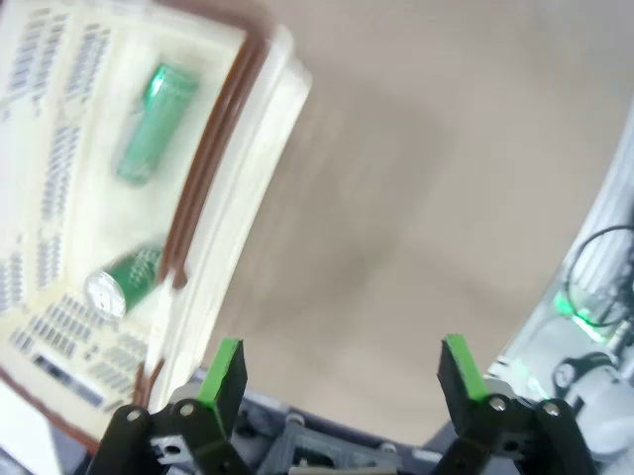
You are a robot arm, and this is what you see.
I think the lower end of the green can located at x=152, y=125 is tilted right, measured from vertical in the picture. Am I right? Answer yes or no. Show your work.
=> Ends: lower x=129, y=184; upper x=179, y=67
Result: No
